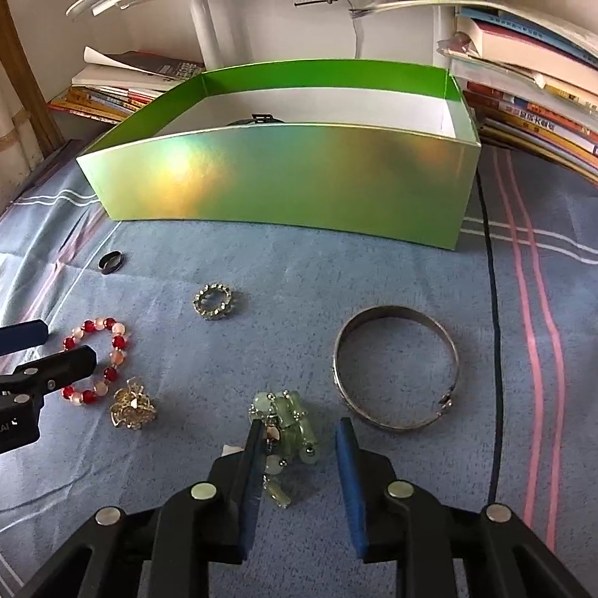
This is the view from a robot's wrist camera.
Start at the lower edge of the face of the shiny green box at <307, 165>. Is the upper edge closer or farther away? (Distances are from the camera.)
closer
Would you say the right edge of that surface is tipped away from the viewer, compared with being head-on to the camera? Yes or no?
no
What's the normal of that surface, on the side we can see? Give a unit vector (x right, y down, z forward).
(-0.29, 0.78, -0.55)
